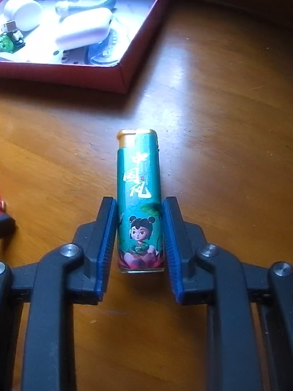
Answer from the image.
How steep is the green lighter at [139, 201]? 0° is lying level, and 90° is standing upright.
1°
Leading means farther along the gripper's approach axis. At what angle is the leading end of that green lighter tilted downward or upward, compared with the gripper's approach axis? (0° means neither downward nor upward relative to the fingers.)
48° up
